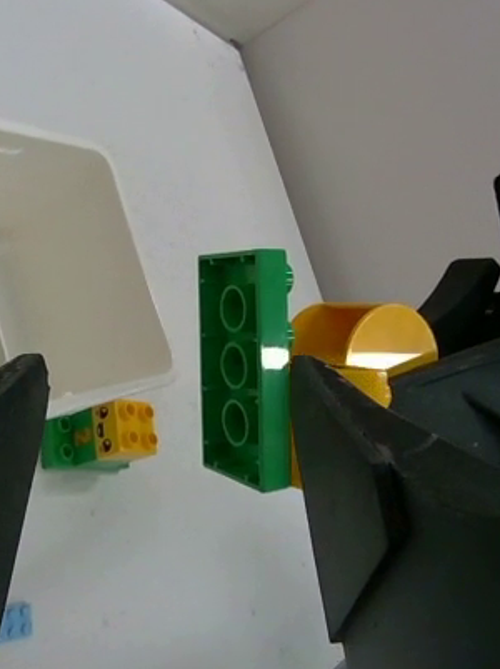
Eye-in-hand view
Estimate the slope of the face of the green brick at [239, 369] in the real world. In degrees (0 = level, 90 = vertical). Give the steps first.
Normal (right, down, forward): (-0.79, 0.04, -0.61)
Up: (0.81, -0.33, -0.48)
Result: 69 deg

